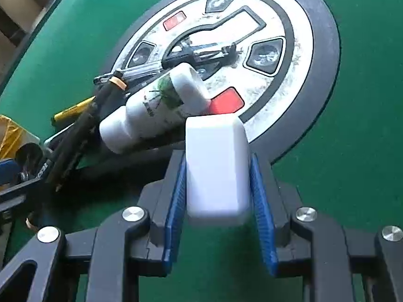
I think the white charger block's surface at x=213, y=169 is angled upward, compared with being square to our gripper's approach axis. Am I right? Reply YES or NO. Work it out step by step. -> Normal (right, down, forward): x=-0.16, y=-0.22, z=-0.96
Fingers: x=0.06, y=-0.47, z=0.88
Result: YES
